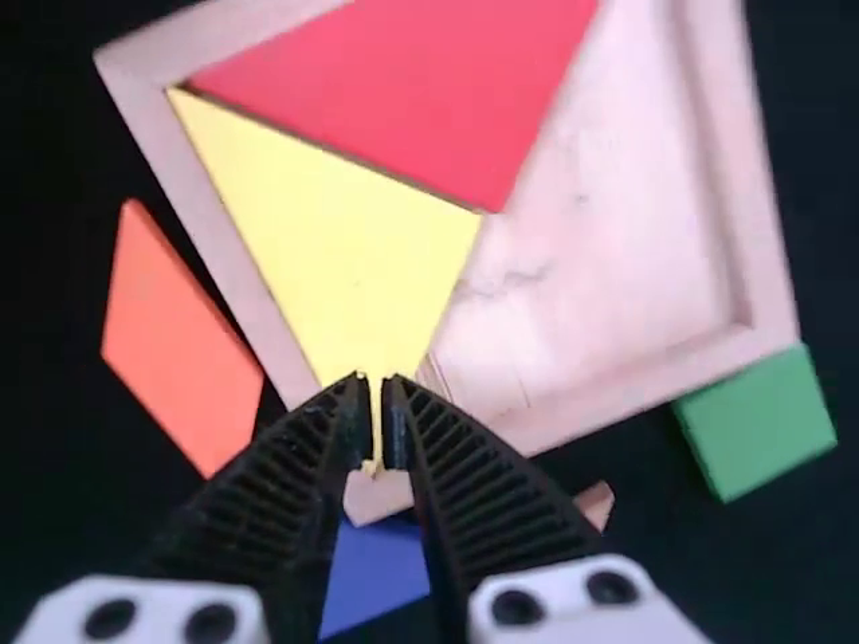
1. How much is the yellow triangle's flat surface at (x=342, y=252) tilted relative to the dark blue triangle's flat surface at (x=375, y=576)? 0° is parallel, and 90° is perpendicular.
4 deg.
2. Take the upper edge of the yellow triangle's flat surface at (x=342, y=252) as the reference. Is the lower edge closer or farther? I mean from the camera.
Farther.
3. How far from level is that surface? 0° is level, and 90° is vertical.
1 deg.
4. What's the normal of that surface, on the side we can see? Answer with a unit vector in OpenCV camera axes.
(0.10, 0.32, -0.94)
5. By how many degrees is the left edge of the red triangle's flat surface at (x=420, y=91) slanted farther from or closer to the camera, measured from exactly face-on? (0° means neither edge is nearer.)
Closer by 6 deg.
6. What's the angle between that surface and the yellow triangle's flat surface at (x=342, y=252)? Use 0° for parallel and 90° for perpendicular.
1 deg.
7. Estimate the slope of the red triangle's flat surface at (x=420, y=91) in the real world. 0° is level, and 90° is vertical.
2 deg.
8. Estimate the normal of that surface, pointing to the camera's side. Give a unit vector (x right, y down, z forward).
(0.11, 0.31, -0.95)
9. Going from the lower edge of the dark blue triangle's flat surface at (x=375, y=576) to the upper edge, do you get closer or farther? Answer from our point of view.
Closer.
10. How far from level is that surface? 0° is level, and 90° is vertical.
5 deg.
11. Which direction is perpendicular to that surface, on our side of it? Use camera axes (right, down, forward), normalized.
(0.16, 0.32, -0.93)
